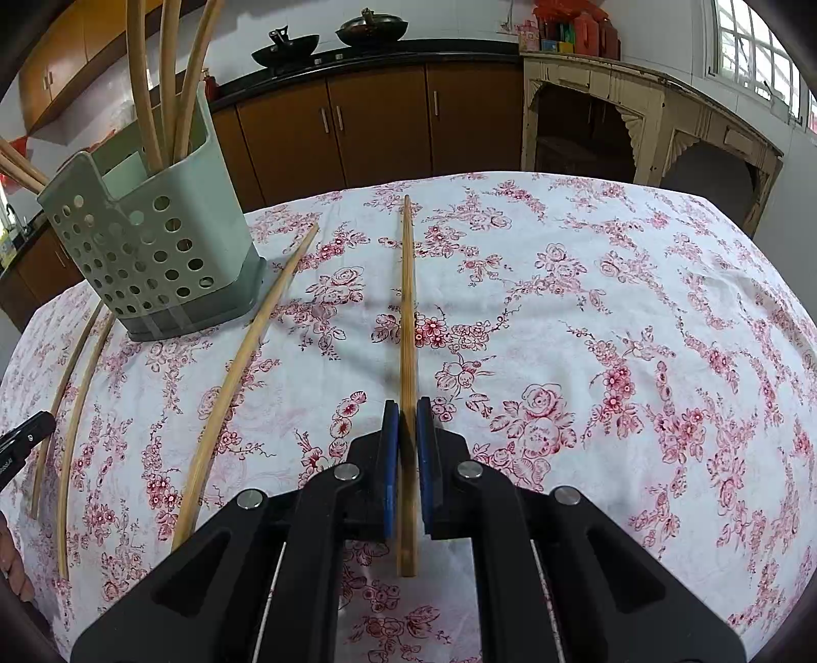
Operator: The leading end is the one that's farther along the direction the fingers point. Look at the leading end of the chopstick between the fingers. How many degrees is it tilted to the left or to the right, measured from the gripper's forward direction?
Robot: 0 deg
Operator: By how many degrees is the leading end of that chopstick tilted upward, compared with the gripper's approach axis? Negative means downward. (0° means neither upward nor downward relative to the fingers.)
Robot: 34
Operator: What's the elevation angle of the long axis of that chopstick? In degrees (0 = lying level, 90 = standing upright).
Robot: 1 deg
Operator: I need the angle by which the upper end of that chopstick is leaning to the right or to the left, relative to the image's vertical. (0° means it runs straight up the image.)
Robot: 0 deg
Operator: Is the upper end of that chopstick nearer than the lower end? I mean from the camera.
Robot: no
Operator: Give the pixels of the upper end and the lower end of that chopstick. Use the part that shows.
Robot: 407,195 and 408,576
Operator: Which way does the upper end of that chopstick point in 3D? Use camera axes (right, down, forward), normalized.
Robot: (0.00, -0.75, 0.66)
